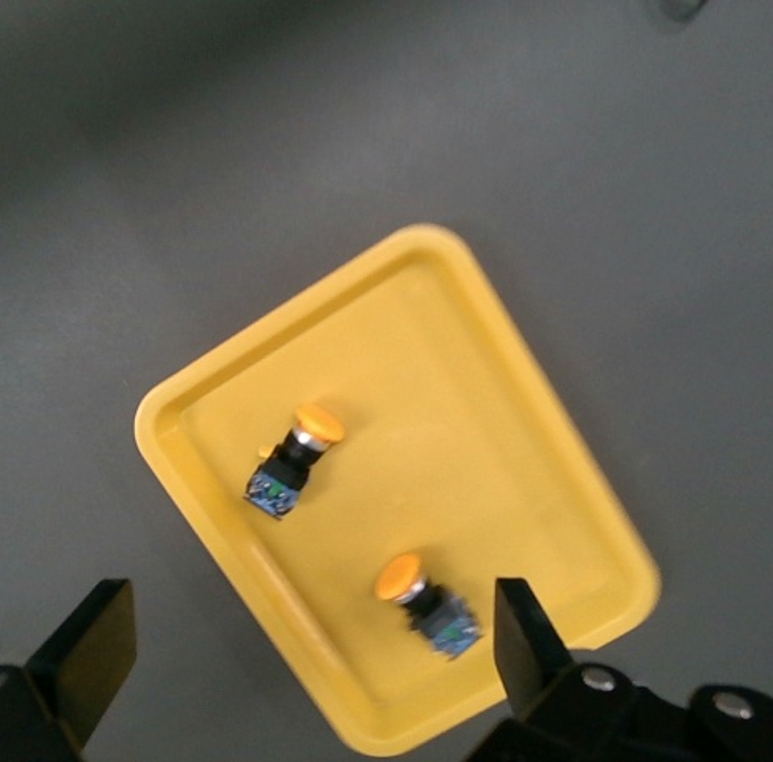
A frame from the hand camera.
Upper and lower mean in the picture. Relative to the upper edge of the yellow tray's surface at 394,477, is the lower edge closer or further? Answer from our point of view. Further
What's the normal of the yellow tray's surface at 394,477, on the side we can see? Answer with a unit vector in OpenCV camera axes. x=0.06, y=0.16, z=-0.99
